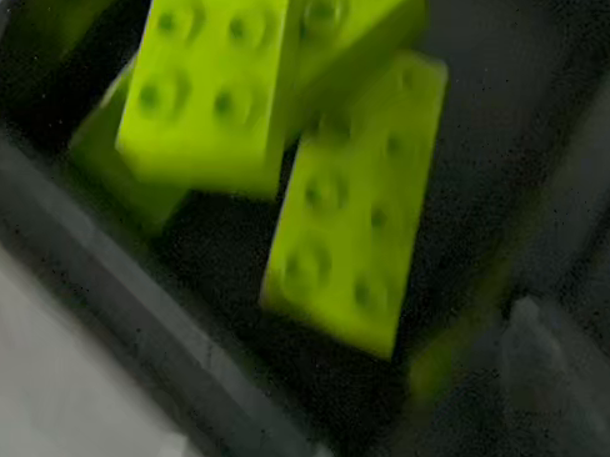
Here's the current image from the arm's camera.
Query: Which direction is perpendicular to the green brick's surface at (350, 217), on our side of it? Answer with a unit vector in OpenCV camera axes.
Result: [0.10, -0.13, -0.99]
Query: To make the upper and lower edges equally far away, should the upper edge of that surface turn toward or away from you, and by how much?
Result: turn it 8° toward me
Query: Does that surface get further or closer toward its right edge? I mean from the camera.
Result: further
